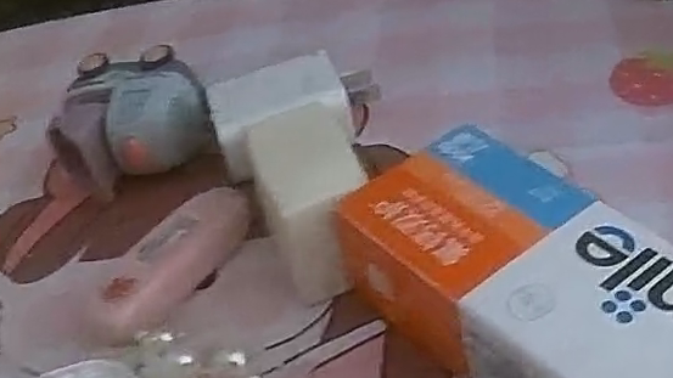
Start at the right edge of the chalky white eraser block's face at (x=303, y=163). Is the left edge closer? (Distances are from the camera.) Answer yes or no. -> no
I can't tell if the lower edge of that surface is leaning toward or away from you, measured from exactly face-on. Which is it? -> toward
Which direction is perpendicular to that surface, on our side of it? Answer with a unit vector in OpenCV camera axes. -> x=-0.20, y=-0.76, z=-0.62
